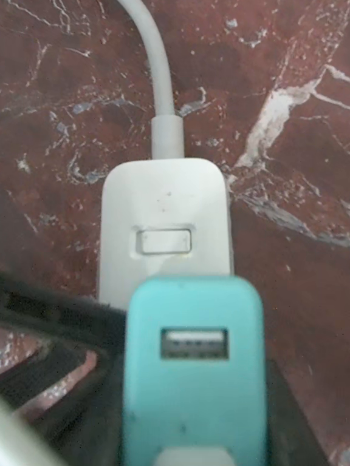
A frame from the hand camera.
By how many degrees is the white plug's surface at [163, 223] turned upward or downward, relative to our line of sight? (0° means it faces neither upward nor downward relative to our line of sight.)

6 deg up

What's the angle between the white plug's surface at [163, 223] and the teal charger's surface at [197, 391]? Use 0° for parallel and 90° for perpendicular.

6 deg

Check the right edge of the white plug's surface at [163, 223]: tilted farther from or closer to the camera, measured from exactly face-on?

Closer

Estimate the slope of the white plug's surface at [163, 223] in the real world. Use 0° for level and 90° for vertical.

5 deg

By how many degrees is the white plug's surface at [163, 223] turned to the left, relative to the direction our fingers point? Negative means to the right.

7

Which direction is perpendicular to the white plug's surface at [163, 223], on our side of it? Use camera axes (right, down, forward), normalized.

(-0.13, -0.08, -0.99)

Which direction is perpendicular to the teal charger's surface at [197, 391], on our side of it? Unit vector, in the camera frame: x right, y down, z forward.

(-0.03, -0.10, -0.99)

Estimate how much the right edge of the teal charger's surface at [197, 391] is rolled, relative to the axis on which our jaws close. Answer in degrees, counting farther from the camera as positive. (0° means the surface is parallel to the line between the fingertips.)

0

